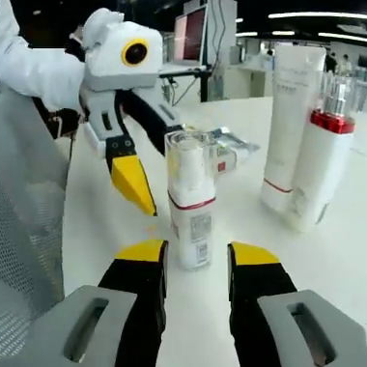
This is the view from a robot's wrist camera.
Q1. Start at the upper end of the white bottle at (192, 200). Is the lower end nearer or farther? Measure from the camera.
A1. Farther

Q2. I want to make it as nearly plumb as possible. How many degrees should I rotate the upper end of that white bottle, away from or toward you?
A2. Turn it 6° toward me

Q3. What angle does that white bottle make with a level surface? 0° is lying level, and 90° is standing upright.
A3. 84°

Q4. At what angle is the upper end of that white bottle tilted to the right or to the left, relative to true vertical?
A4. 1° left

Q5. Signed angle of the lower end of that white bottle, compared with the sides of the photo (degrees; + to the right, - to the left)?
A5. 3

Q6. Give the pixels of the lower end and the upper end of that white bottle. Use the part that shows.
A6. (195, 268) and (189, 131)

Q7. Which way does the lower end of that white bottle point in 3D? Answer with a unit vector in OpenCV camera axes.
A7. (0.05, 0.87, 0.50)

